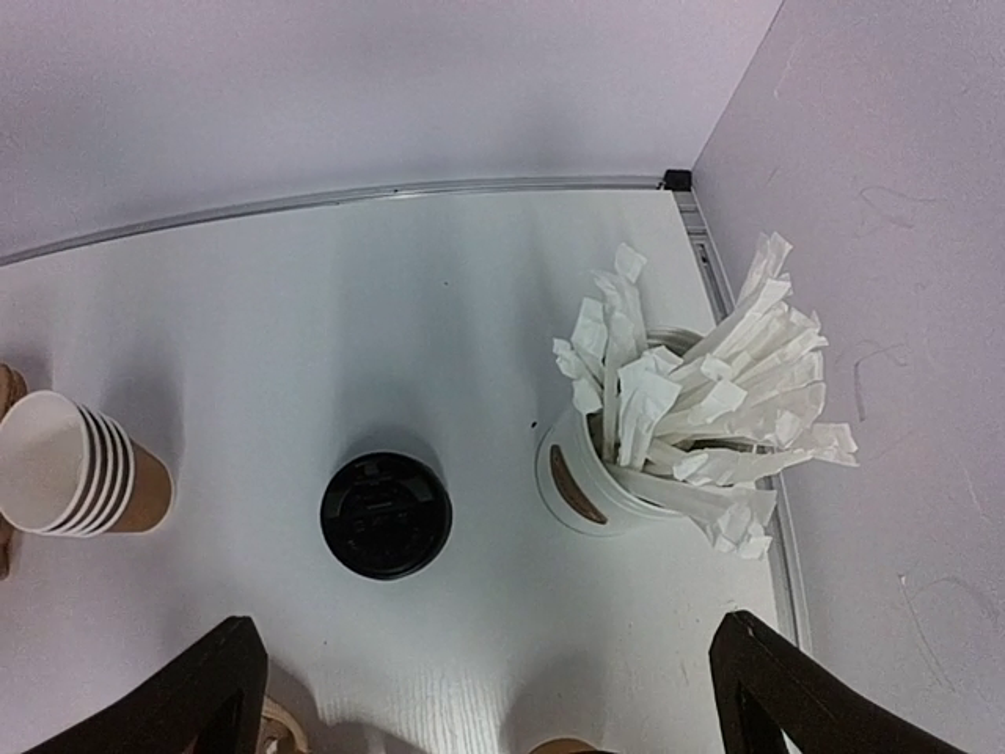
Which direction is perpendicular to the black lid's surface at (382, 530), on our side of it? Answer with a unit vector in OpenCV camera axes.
[0.04, -0.24, -0.97]
